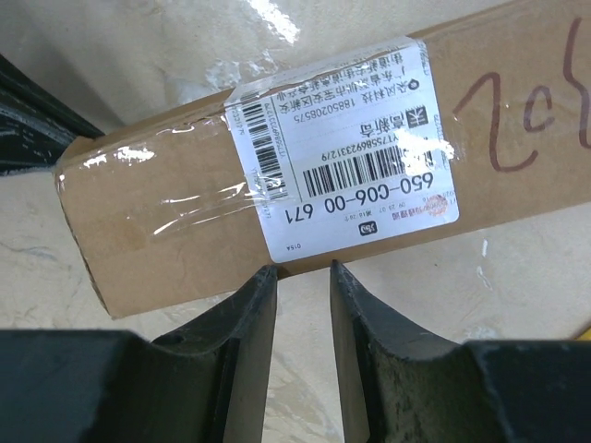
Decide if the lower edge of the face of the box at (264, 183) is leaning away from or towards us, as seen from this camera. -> Away
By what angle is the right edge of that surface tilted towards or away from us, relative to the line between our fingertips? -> 7 degrees towards
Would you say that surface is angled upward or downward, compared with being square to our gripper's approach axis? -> Up
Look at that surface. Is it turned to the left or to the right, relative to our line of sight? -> Left
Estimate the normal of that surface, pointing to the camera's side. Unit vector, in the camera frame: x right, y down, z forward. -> x=-0.14, y=0.25, z=-0.96
